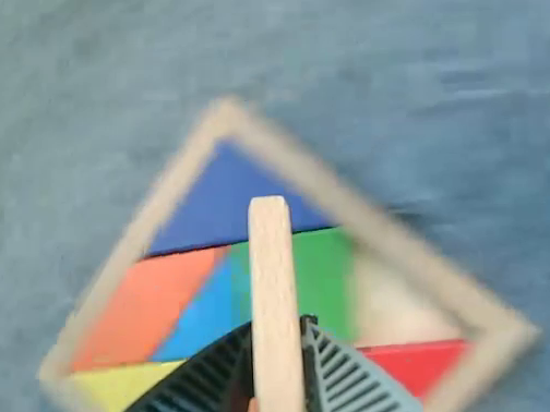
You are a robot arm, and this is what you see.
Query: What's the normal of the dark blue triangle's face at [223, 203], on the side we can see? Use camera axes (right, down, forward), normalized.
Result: (-0.31, -0.10, -0.94)
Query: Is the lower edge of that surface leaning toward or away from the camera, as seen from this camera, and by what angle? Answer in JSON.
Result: {"direction": "toward", "degrees": 6}
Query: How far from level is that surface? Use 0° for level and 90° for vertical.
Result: 3 degrees.
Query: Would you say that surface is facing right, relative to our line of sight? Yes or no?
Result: No.
